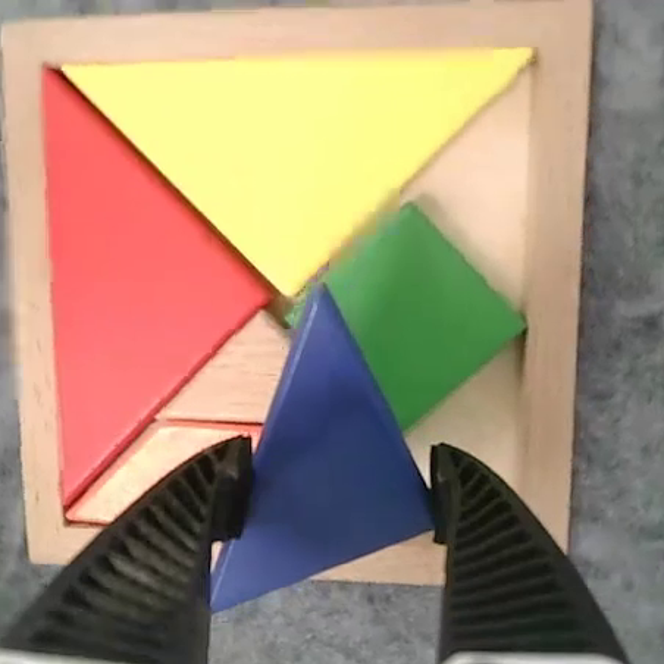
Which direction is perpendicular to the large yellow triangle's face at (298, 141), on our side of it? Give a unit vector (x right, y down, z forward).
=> x=-0.16, y=0.08, z=-0.98
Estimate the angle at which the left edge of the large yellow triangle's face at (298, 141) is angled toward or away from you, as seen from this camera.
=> 12 degrees away
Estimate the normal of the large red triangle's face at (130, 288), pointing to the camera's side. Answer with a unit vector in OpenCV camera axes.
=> x=-0.19, y=0.07, z=-0.98
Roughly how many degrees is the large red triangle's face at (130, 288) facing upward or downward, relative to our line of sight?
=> 1 degree down
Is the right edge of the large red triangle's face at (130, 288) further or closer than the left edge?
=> Closer
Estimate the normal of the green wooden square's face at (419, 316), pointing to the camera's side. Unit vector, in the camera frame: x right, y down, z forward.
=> x=-0.12, y=0.09, z=-0.99
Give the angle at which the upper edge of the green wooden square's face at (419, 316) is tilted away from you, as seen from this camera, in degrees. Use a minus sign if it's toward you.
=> -4
